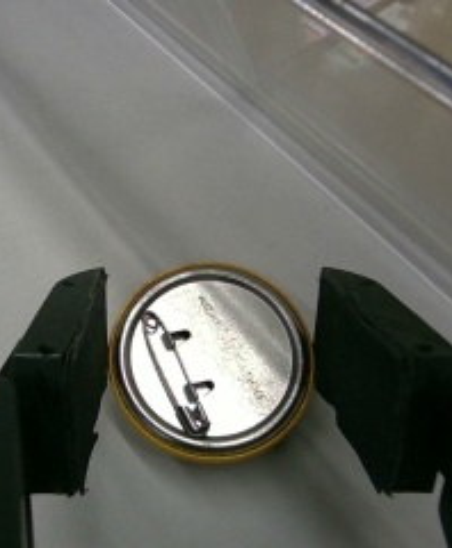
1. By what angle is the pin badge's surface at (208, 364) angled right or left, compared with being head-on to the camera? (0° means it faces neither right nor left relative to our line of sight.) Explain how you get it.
Normal (right, down, forward): (0.10, -0.45, -0.89)
Result: 4 degrees right
